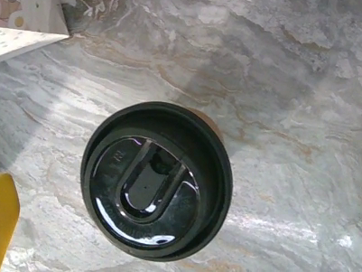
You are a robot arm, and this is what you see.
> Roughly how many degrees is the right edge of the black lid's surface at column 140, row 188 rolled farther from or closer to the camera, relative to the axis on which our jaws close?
16° closer
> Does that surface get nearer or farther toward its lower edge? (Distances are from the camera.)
farther
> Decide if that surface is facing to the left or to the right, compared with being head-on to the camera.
left
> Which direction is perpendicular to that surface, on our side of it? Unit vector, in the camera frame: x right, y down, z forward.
x=-0.30, y=0.21, z=-0.93
